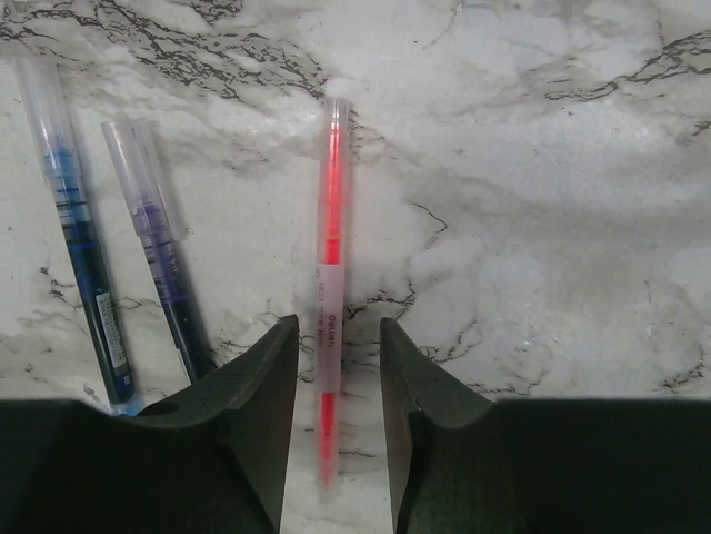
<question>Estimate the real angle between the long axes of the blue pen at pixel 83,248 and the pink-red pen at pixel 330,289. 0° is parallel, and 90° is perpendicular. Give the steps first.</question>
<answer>Ends: upper 32,58; lower 128,415
Axis, lower to upper (right, down, forward): [-0.16, -0.97, -0.16]
Other ends: upper 336,98; lower 324,487
Other axis, lower to upper: [0.04, -0.97, -0.22]
Result: 12°</answer>
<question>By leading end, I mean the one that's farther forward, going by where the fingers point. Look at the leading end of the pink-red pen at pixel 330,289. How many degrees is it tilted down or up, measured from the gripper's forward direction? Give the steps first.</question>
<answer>Ends: upper 336,98; lower 324,487
Axis, lower to upper (right, down, forward): [0.04, -0.97, -0.22]
Fingers: [0.00, -0.76, 0.65]
Result: up by 54°</answer>
